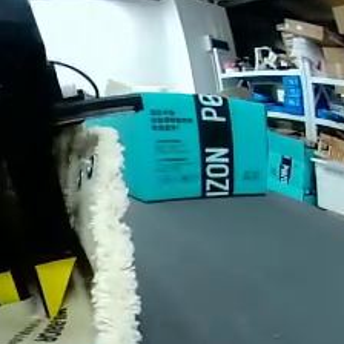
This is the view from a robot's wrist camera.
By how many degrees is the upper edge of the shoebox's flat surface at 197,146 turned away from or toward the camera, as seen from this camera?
5 degrees toward the camera.
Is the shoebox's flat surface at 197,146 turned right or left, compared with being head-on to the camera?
Right.
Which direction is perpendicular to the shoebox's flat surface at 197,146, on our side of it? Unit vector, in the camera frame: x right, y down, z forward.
[0.49, 0.14, -0.86]
